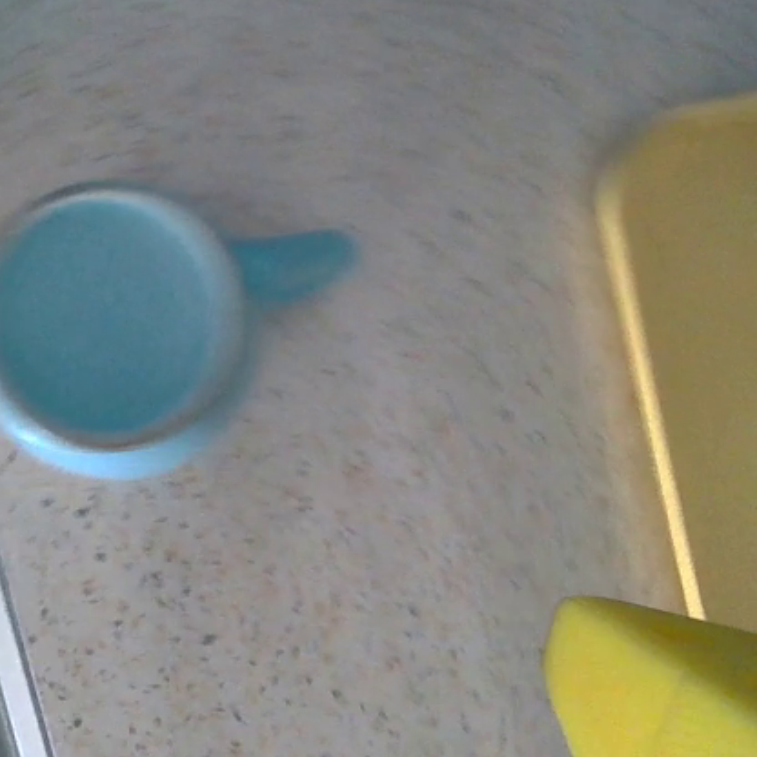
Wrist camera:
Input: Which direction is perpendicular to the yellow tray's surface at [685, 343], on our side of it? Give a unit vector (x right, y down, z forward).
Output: (0.27, -0.03, -0.96)
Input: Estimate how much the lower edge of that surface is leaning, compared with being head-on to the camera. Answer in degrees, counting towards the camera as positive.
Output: 5
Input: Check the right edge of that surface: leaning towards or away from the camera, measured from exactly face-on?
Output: Away
